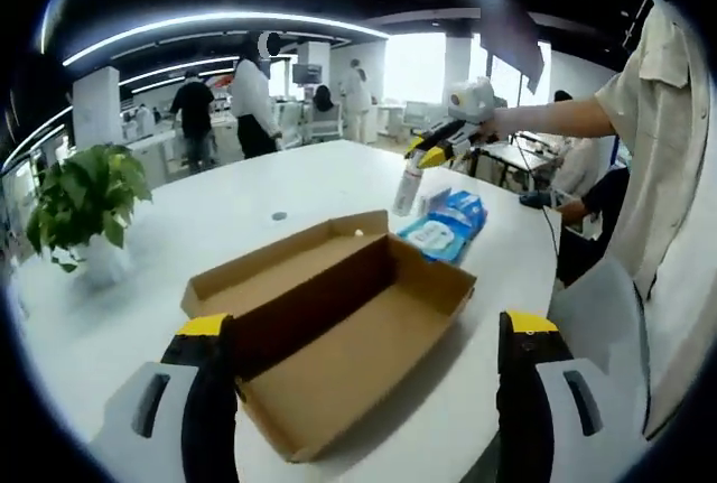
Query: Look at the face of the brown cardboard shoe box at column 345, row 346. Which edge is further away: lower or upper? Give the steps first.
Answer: Normal (right, down, forward): [0.06, -0.78, -0.62]
Result: Upper.
